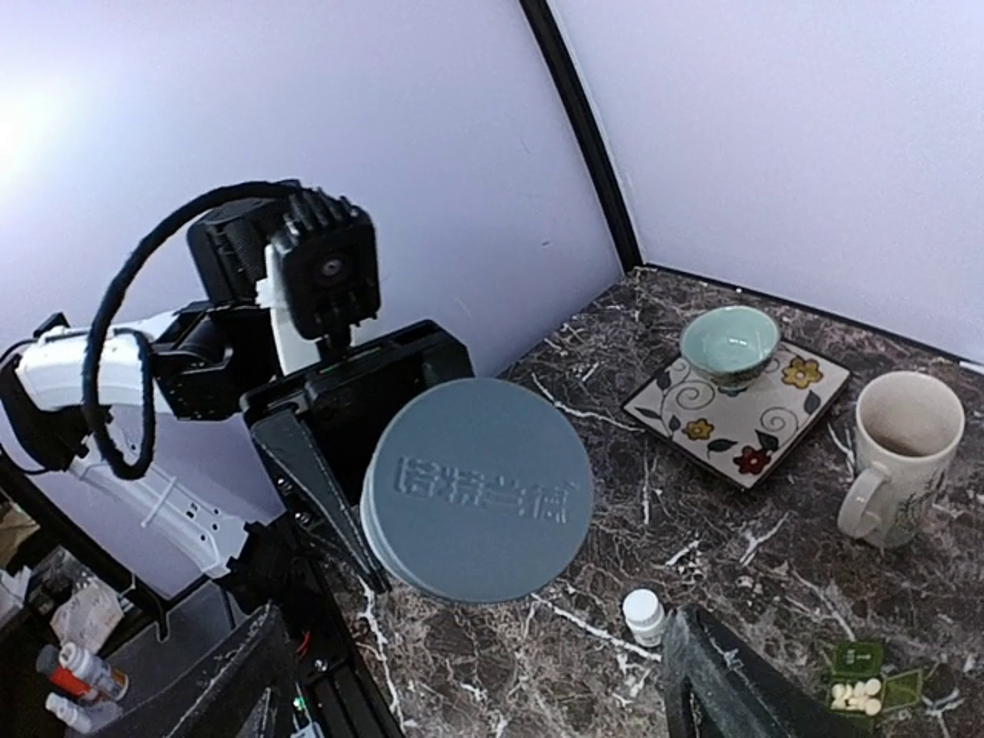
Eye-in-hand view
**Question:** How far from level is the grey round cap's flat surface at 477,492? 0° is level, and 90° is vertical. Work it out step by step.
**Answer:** Normal (right, down, forward): (0.26, -0.34, -0.90)
Up: (-0.38, -0.75, -0.55)
Result: 49 degrees

